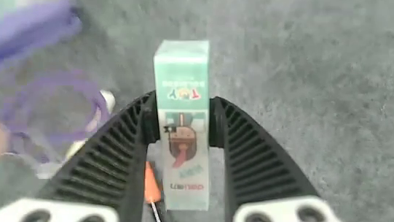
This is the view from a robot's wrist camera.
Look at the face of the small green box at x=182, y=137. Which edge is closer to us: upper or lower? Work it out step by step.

Normal (right, down, forward): [-0.06, 0.44, -0.89]
Result: upper

